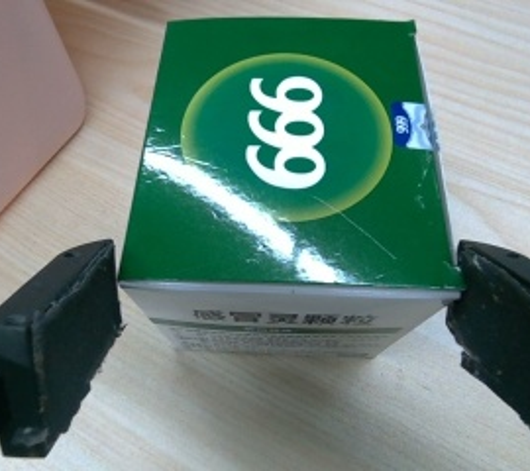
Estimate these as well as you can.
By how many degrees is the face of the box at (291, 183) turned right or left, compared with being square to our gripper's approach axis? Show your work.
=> Normal (right, down, forward): x=0.00, y=-0.41, z=-0.91
Fingers: x=-0.05, y=-0.31, z=0.95
Result: Left by 4 degrees.
